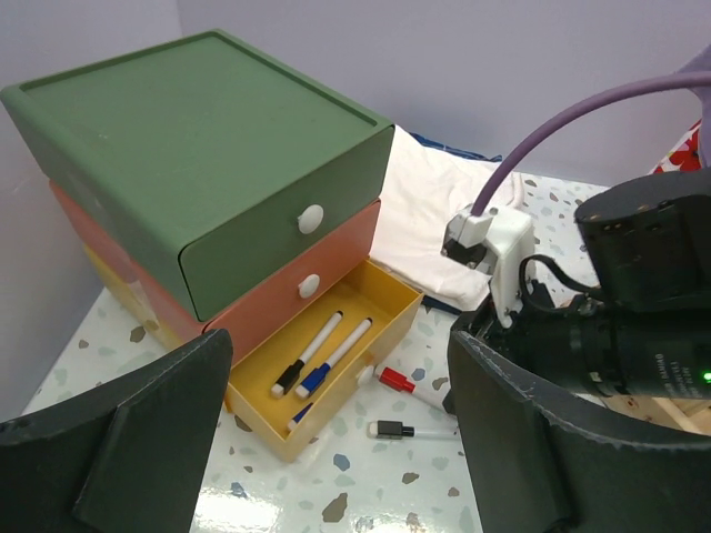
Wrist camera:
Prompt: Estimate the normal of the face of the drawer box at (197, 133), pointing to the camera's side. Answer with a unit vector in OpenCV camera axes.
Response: x=0.11, y=-0.65, z=-0.76

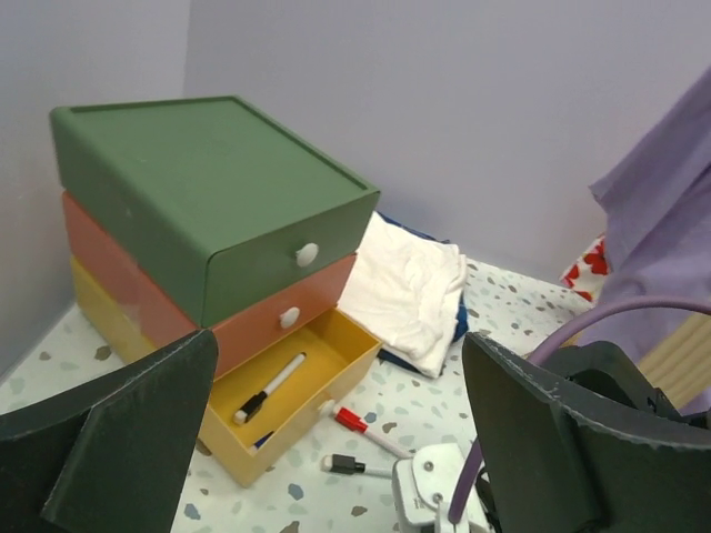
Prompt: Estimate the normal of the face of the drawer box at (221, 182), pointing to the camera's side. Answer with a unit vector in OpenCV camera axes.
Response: x=0.29, y=-0.75, z=-0.59

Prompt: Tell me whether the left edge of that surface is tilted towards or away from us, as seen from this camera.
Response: towards us

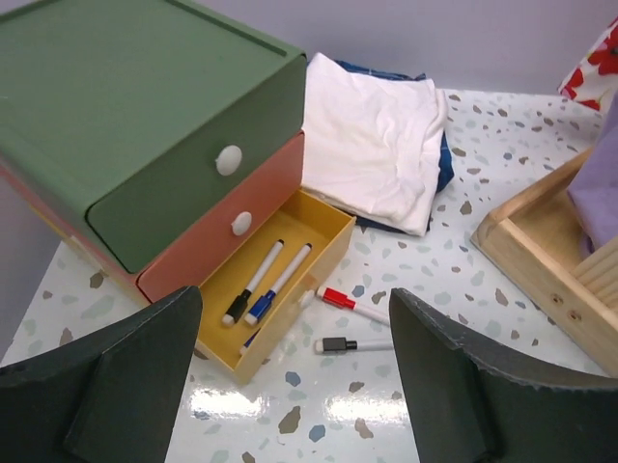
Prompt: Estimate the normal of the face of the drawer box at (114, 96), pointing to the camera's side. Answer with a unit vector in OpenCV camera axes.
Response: x=0.04, y=-0.56, z=-0.83

